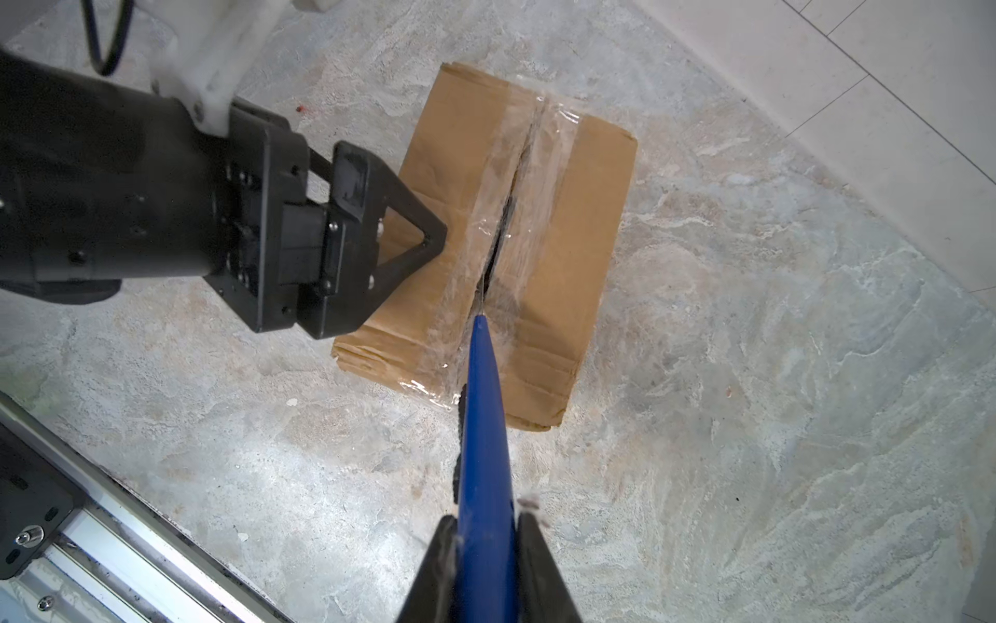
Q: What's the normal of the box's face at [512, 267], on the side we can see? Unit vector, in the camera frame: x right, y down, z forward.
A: x=0.16, y=-0.17, z=-0.97
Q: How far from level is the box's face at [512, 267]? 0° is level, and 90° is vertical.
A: 3°
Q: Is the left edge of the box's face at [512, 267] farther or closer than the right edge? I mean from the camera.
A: closer
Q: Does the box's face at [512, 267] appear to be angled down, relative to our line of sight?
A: no
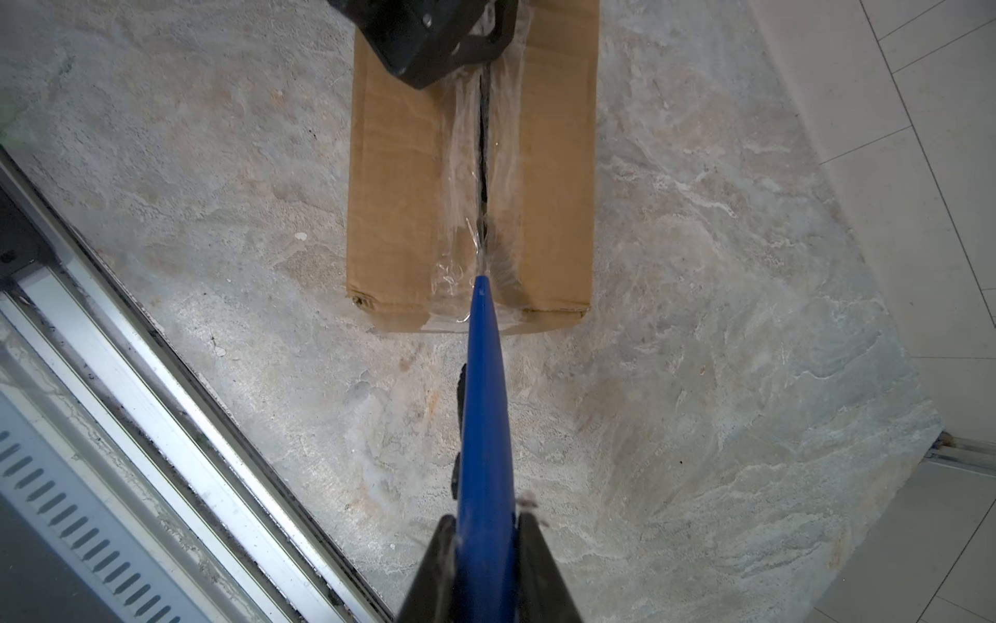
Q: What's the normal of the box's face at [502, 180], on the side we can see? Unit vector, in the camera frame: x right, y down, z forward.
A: x=0.27, y=-0.06, z=-0.96
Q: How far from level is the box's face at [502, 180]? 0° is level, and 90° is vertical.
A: 2°
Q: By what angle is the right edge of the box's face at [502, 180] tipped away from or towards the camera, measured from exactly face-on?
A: 17° away from the camera
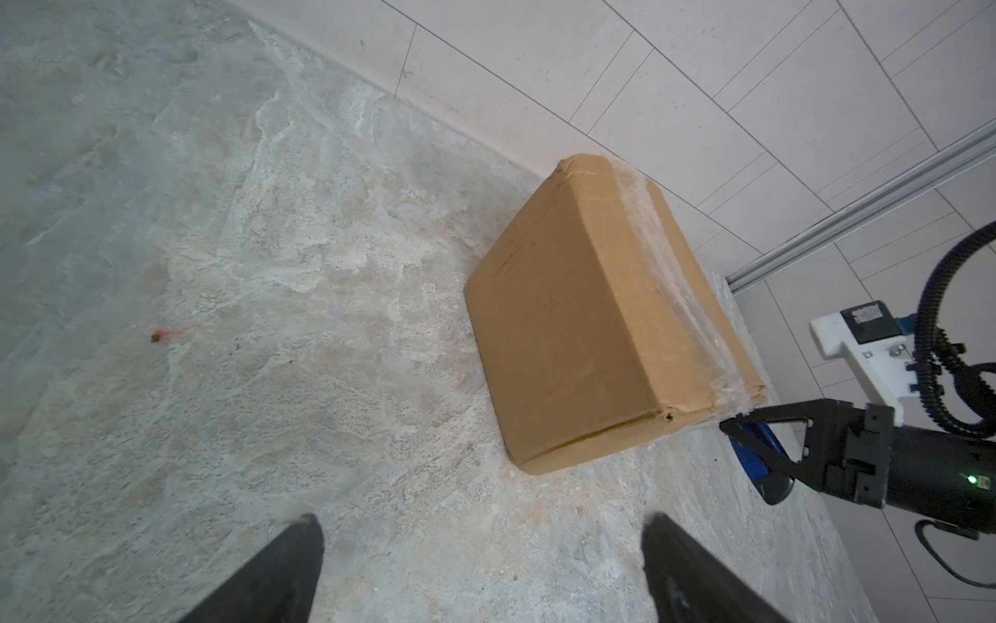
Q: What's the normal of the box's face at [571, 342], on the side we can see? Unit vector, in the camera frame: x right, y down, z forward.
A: x=-0.83, y=-0.02, z=-0.55
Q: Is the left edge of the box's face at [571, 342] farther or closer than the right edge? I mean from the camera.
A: farther
